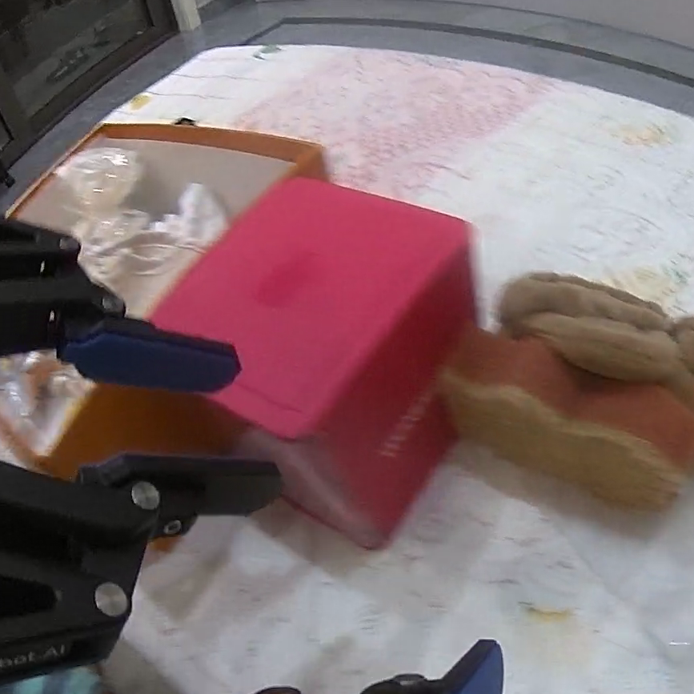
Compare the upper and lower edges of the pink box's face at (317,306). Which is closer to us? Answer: The lower edge
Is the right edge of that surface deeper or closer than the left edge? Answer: Closer
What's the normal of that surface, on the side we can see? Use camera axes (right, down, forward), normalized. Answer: (-0.28, -0.60, -0.75)
